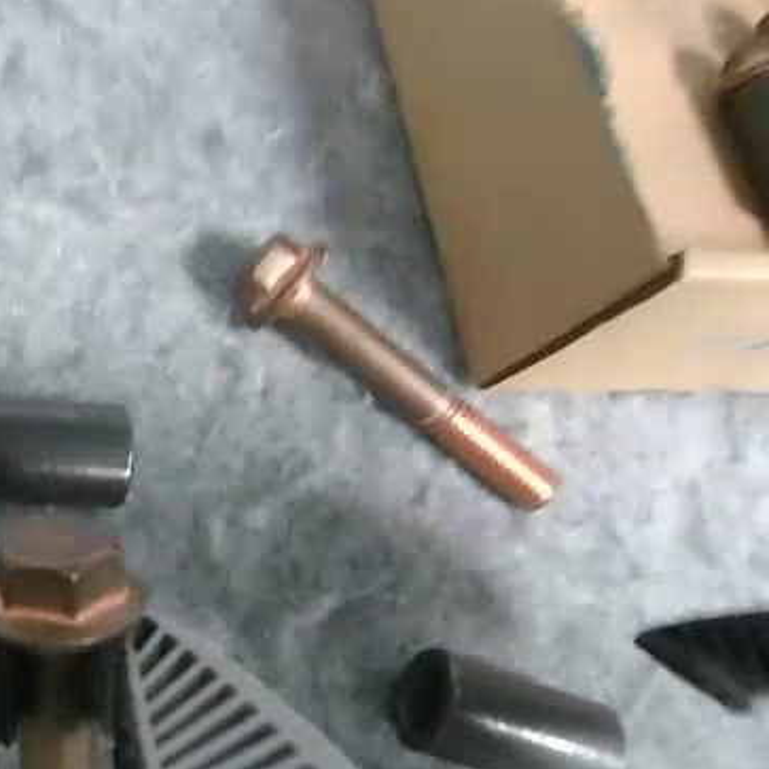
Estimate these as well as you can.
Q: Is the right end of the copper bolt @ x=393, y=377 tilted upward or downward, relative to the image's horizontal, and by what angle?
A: Downward by 39 degrees
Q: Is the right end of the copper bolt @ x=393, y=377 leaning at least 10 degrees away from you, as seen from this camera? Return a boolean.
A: True
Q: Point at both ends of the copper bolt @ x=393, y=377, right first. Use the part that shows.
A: x=546, y=501 and x=250, y=261
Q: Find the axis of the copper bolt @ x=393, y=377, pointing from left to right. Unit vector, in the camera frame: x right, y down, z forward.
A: [0.73, 0.62, 0.30]
